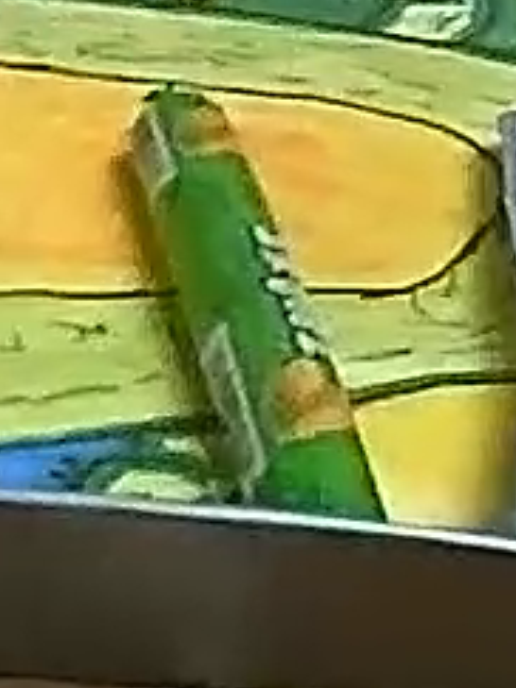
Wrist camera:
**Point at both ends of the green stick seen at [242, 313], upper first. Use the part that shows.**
[163, 88] and [323, 541]

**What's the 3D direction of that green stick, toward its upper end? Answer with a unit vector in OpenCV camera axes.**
(-0.21, -0.58, 0.78)

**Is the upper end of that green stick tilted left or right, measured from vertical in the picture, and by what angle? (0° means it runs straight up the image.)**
left by 19 deg

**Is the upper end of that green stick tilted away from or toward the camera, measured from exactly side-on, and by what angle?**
away by 54 deg

